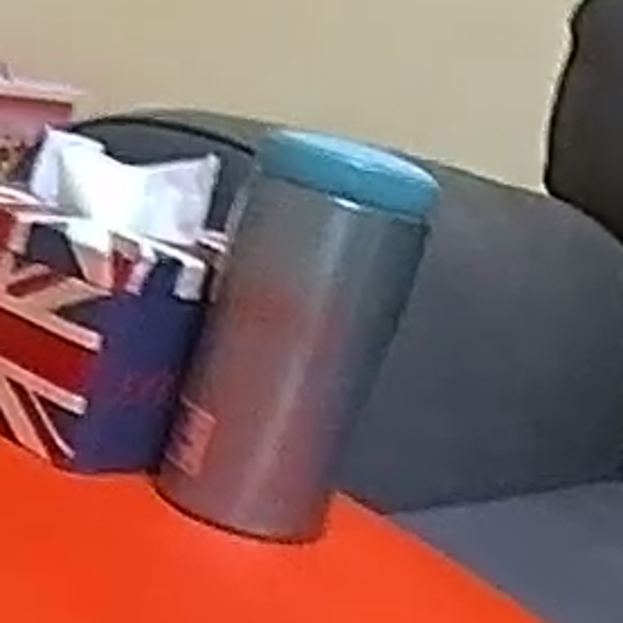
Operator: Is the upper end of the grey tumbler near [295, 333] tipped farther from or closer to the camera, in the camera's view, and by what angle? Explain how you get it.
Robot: Ends: upper [365, 143]; lower [226, 528]
Axis, lower to upper (right, down, forward): (0.32, -0.93, -0.17)
Result: Closer by 11 degrees
